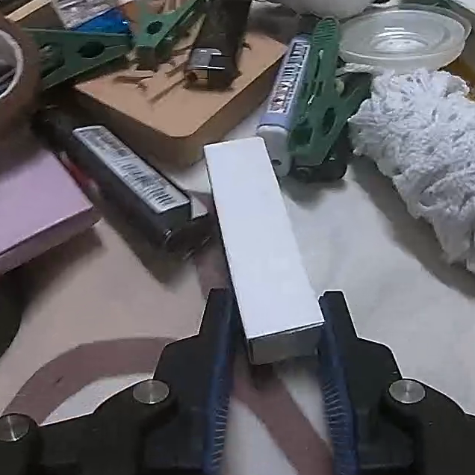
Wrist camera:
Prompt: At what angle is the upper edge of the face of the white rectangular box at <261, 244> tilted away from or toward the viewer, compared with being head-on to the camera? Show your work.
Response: Normal (right, down, forward): x=-0.12, y=-0.55, z=-0.83
Result: away from the viewer by 32°

